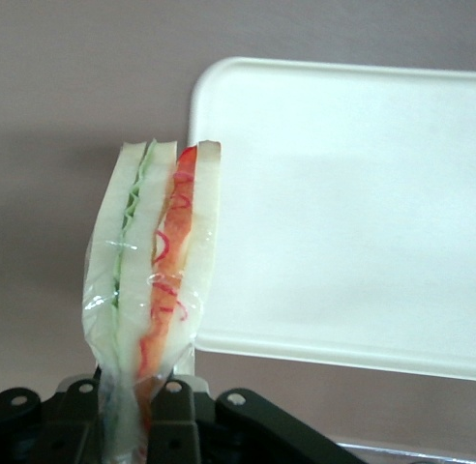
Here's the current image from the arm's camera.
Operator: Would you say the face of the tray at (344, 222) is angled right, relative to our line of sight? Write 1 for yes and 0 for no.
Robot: 1
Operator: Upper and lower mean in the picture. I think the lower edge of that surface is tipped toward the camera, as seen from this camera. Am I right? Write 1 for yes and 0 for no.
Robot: 0
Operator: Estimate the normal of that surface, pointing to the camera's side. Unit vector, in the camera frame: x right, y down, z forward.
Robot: (0.08, 0.35, -0.93)
